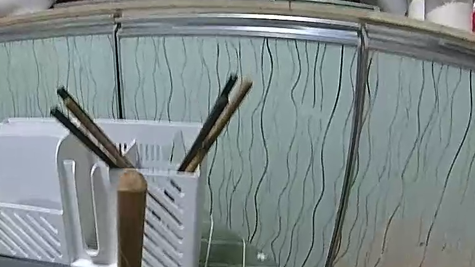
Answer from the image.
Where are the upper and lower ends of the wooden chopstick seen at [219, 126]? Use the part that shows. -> [250, 80] and [188, 173]
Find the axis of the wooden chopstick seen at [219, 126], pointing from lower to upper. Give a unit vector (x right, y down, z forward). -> x=0.53, y=-0.74, z=-0.41
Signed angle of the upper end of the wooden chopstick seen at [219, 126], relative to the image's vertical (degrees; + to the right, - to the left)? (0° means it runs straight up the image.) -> 34
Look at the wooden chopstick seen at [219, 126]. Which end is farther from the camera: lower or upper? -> The lower end.
